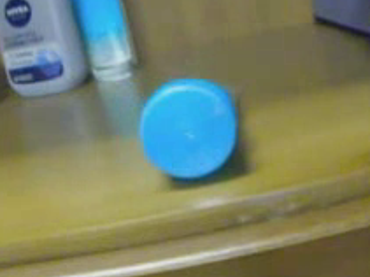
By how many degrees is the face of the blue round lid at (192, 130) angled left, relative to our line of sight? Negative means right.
4
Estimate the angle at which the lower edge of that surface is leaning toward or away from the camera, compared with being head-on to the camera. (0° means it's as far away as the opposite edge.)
Away from the camera by 8 deg
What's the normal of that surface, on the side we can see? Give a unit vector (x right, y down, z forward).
(-0.08, 0.15, -0.99)
